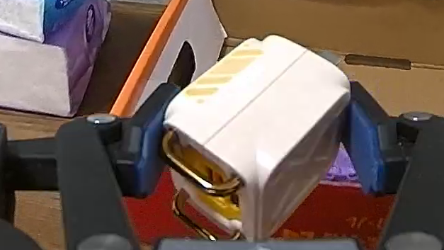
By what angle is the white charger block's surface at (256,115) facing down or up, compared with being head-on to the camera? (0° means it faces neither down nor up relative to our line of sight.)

Up by 36°.

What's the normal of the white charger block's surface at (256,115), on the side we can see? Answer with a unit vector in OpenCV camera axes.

[0.06, -0.57, -0.82]

